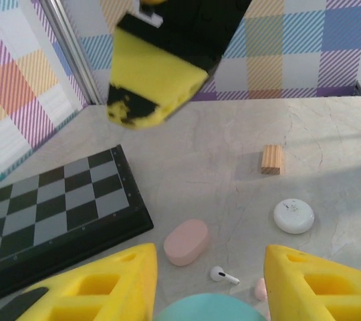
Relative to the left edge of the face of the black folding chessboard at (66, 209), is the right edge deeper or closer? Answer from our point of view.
closer
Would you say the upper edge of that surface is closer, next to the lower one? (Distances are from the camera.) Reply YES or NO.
NO
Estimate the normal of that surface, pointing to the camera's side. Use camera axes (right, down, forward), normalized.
x=-0.20, y=-0.78, z=-0.59
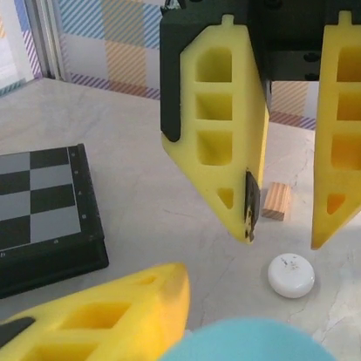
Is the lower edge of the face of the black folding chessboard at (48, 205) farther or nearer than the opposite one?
nearer
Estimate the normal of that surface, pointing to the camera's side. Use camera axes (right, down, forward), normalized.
x=0.00, y=-0.79, z=-0.61
